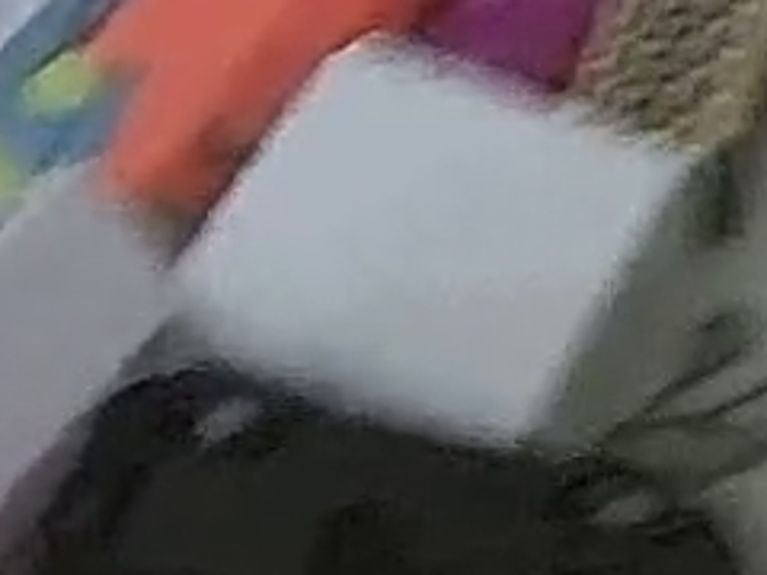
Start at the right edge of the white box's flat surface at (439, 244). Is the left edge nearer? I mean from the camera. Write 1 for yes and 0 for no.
0
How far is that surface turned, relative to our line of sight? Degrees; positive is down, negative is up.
-34
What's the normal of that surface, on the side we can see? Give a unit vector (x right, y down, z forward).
[-0.15, -0.54, -0.83]
